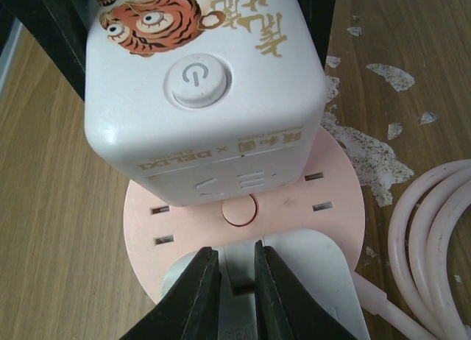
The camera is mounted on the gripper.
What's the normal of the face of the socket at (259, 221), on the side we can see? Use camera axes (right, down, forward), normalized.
(-0.14, -0.35, -0.93)
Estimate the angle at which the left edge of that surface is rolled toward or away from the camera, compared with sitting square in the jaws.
7 deg away from the camera
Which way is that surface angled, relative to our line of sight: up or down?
up
